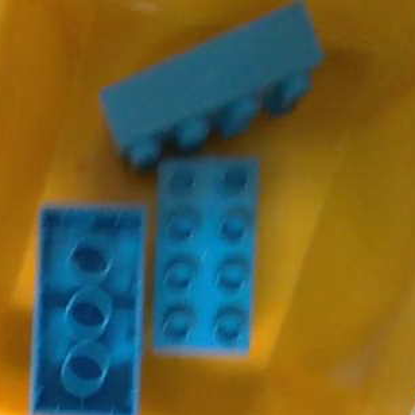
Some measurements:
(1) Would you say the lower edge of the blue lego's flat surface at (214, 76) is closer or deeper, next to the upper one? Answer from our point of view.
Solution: Closer.
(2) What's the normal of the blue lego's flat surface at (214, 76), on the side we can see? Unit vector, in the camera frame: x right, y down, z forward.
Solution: [0.11, -0.14, -0.98]
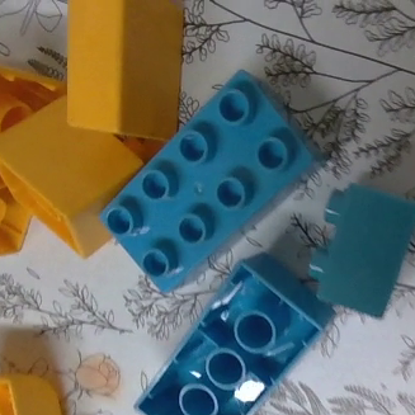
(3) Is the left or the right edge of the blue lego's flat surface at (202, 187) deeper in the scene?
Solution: Left.
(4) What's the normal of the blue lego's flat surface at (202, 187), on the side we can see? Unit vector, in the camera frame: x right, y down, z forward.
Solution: [-0.42, 0.07, -0.90]
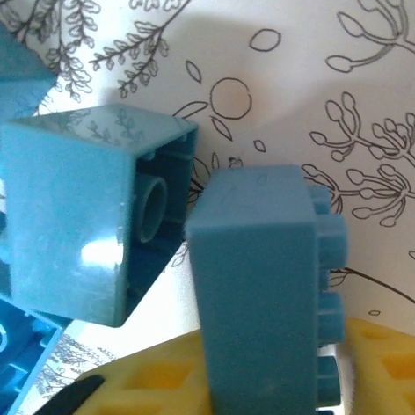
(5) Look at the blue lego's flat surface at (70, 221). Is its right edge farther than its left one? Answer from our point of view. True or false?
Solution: False.
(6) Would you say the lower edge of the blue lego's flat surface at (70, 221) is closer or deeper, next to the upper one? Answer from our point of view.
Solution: Deeper.
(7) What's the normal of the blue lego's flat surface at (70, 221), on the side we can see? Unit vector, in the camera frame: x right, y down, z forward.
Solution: [-0.27, 0.33, -0.90]
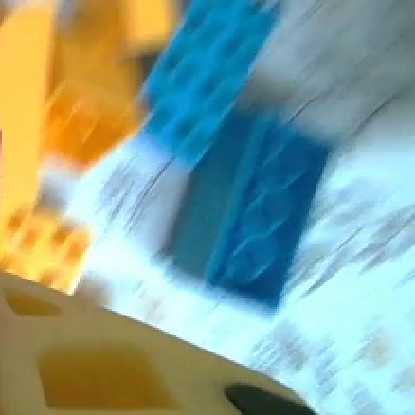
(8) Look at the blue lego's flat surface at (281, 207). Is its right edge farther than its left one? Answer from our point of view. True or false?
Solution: True.
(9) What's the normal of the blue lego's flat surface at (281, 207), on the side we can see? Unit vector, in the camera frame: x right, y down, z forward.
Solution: [0.58, 0.21, -0.79]
